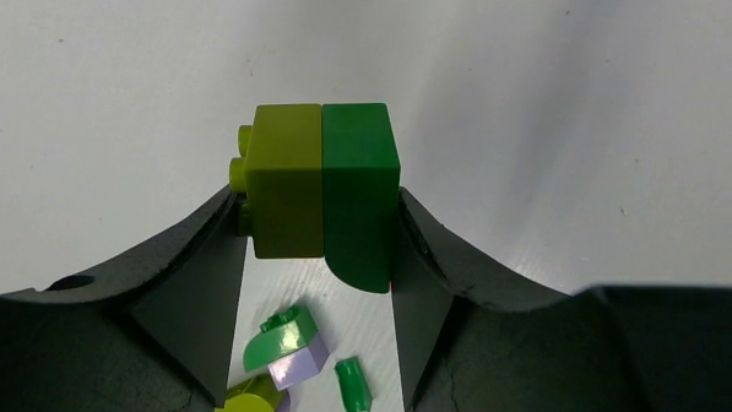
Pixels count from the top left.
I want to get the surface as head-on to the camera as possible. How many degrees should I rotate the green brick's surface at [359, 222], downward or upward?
Turn it up by 41 deg
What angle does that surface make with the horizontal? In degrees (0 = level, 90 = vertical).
37 deg
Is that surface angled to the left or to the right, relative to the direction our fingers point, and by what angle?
Right by 2 deg
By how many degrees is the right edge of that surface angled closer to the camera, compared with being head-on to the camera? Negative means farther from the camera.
-4
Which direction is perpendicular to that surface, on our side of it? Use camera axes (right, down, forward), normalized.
x=0.07, y=0.63, z=-0.77
